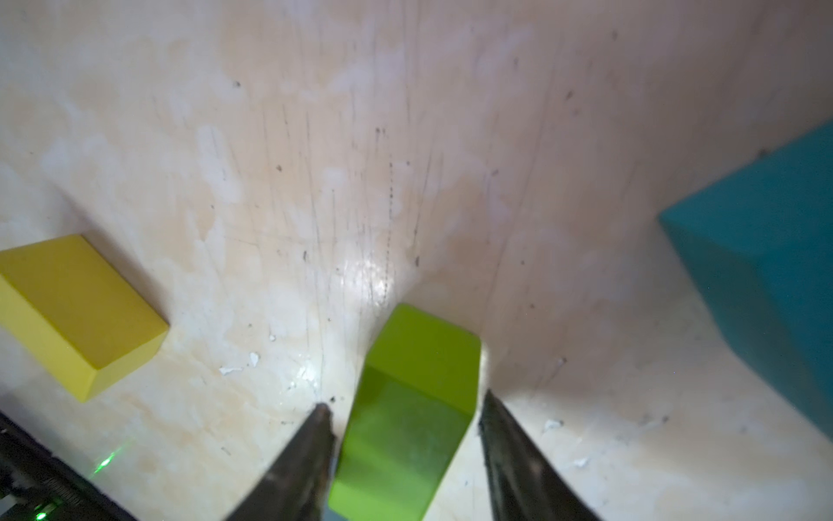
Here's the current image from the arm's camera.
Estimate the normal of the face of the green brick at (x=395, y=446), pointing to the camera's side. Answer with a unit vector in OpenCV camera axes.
x=-0.23, y=0.29, z=-0.93
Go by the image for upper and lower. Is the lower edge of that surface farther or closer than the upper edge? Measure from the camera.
farther
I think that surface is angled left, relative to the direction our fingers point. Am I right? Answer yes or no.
yes
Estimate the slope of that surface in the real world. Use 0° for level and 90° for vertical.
4 deg
